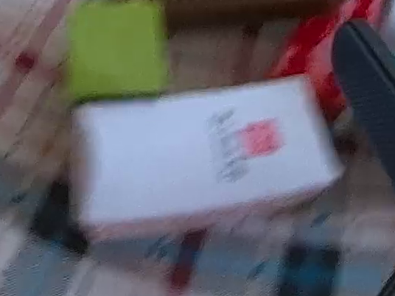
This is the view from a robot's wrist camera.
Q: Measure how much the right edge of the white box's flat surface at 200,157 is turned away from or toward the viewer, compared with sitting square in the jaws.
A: 0°.
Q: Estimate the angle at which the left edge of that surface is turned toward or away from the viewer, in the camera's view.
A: 7° toward the viewer.
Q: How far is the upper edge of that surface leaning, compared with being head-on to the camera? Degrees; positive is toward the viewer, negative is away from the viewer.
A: -16
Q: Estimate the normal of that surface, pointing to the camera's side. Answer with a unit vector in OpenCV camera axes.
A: [0.11, -0.29, -0.95]
